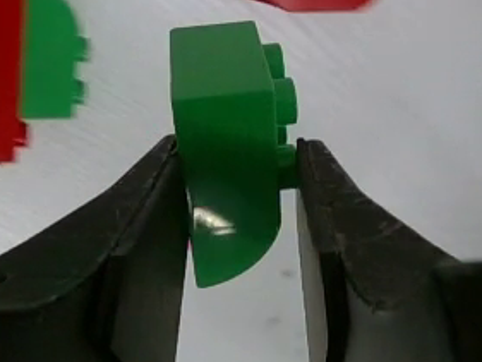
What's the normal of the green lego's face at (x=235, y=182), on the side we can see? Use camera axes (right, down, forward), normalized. [0.09, 0.57, -0.81]
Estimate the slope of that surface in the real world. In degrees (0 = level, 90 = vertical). 24 degrees.
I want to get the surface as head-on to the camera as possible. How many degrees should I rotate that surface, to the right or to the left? Turn it 6 degrees left.
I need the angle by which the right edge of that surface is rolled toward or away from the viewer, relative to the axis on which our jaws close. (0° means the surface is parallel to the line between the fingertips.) 7 degrees away.
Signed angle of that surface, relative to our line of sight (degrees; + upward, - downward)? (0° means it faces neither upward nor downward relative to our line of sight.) -35
